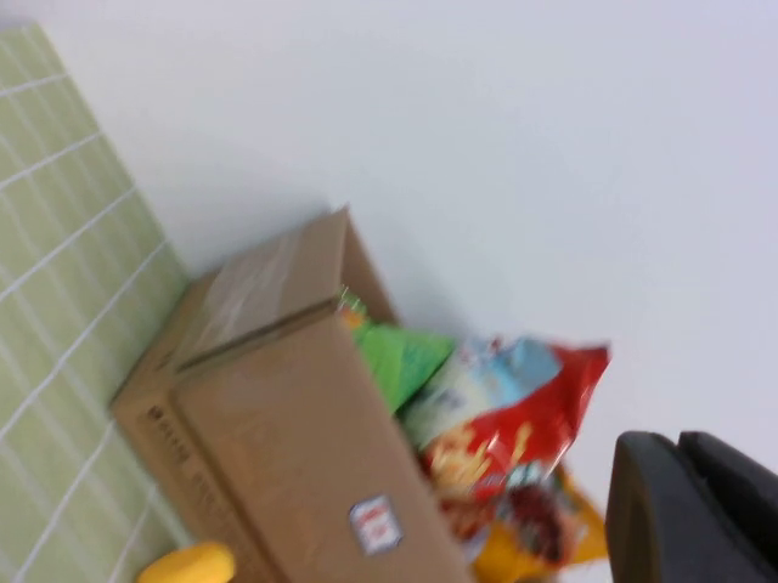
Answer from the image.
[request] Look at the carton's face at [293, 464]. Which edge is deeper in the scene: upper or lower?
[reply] The lower edge
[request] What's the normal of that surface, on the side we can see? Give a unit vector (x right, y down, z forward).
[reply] (0.00, 0.36, -0.93)
